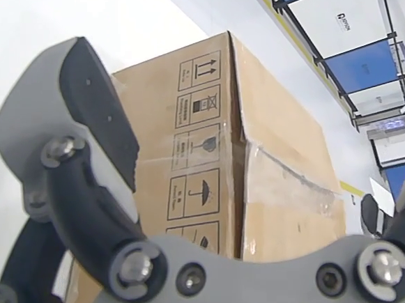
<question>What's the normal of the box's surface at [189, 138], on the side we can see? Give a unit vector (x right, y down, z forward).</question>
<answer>[-0.57, -0.26, -0.78]</answer>
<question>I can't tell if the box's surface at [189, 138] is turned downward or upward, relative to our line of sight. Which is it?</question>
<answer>up</answer>
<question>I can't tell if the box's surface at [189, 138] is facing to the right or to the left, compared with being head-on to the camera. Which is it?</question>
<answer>left</answer>
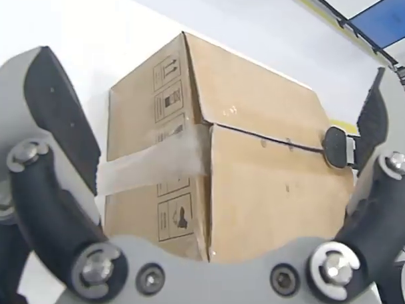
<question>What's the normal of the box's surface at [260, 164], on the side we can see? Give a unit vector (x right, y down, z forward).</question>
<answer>[0.69, -0.26, -0.68]</answer>
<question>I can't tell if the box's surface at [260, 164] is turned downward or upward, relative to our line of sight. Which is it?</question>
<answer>up</answer>
